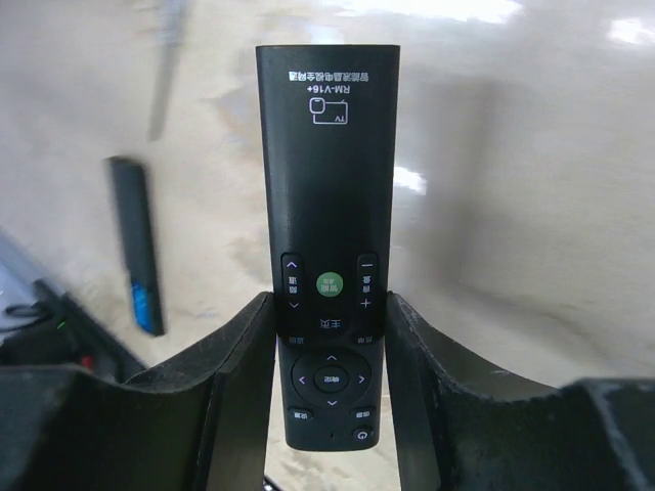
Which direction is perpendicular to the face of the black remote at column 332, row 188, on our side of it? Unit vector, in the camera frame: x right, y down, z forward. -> x=-0.03, y=0.36, z=-0.93
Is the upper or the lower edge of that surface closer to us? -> The upper edge.
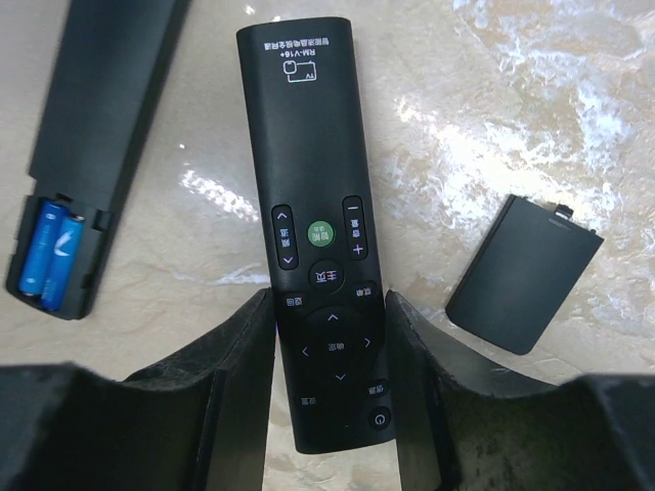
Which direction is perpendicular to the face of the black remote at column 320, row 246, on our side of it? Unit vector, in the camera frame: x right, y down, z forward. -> x=0.03, y=0.06, z=-1.00
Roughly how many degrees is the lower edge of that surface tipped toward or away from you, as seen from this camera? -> Away from me by 4 degrees.
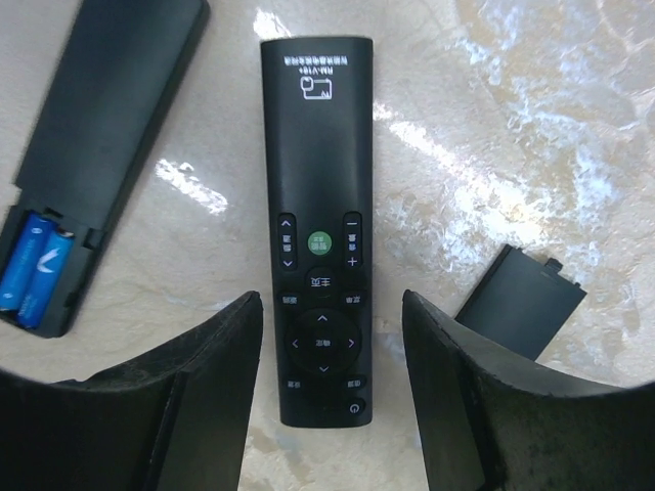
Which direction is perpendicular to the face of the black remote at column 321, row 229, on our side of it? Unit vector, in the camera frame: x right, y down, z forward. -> x=-0.05, y=0.21, z=-0.98
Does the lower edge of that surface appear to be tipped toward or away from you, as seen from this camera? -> Away from me.
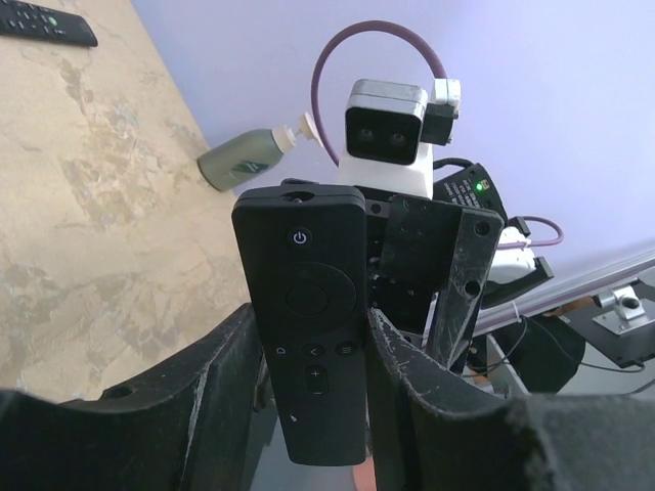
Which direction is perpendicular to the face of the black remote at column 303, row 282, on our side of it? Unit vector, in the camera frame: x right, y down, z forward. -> x=-0.03, y=0.56, z=-0.83
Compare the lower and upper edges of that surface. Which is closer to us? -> The upper edge.
